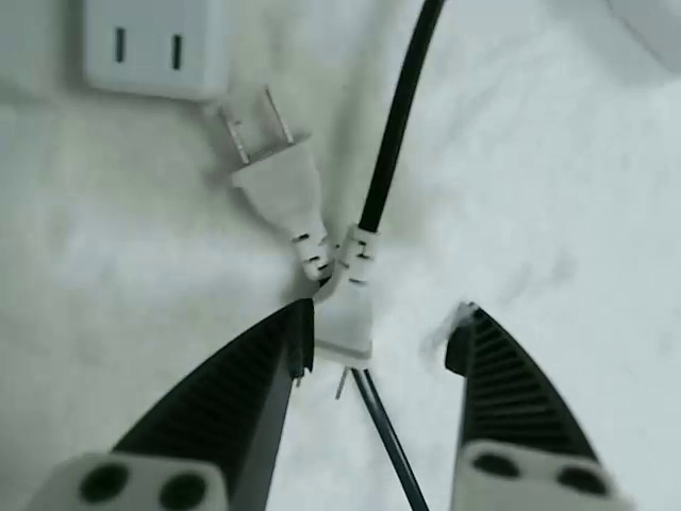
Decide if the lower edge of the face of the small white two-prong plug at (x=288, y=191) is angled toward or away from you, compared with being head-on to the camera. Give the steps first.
Normal (right, down, forward): [0.09, 0.30, -0.95]
Result: Away from me

